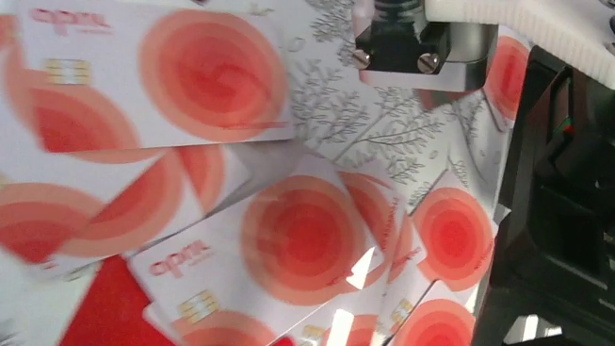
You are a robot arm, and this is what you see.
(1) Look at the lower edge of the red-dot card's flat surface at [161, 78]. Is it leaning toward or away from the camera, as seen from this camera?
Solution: Toward.
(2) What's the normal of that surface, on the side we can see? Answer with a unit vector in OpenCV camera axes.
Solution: (0.28, -0.23, -0.93)
